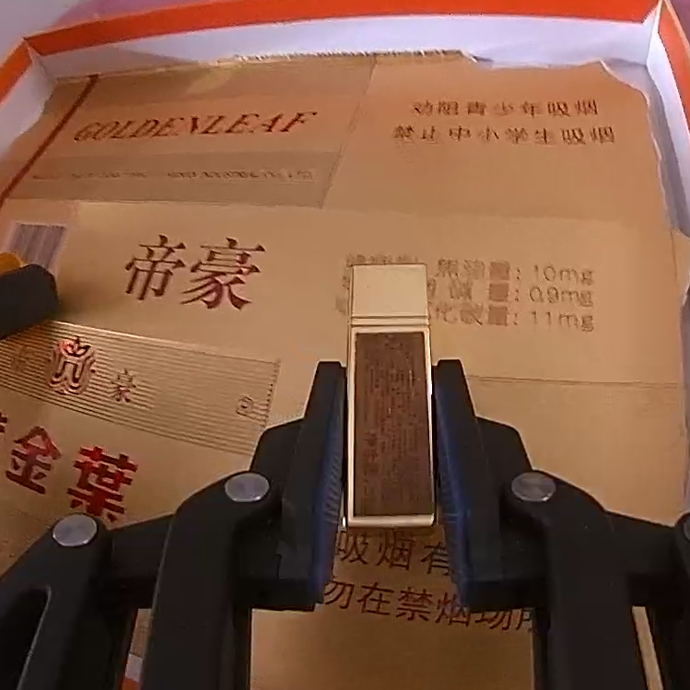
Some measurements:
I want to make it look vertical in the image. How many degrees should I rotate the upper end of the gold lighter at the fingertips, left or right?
Turn it right by 1 degree

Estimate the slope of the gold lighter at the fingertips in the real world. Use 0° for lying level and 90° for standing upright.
4 degrees

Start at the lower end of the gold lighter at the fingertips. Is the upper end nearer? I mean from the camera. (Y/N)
N

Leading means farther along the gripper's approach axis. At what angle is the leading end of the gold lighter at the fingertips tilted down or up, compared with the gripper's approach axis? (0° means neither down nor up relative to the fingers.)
Up by 41 degrees

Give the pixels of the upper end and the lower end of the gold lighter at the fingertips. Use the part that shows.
(387,264) and (390,527)

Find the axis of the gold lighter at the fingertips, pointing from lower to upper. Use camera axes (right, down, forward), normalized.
x=0.02, y=-0.92, z=0.38

